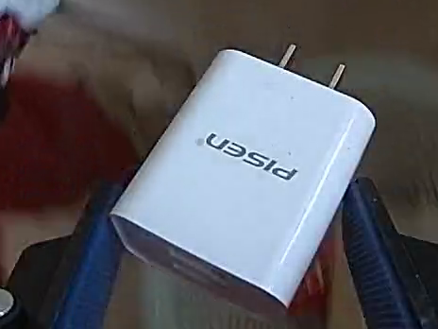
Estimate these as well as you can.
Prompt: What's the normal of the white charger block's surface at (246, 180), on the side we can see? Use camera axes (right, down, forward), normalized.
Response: [0.14, -0.52, -0.84]

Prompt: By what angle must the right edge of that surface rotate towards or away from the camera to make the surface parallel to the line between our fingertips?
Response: Turn it 9 deg towards the camera.

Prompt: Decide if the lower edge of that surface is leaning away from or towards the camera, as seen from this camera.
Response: Towards the camera.

